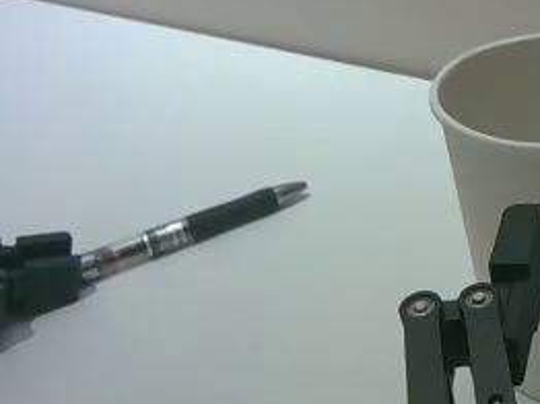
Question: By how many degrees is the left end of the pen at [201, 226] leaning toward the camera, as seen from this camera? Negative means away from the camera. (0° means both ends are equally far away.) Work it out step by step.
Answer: Ends: left [79, 271]; right [306, 186]
Axis, right to left (right, down, forward): (-0.89, 0.34, -0.31)
Result: 14

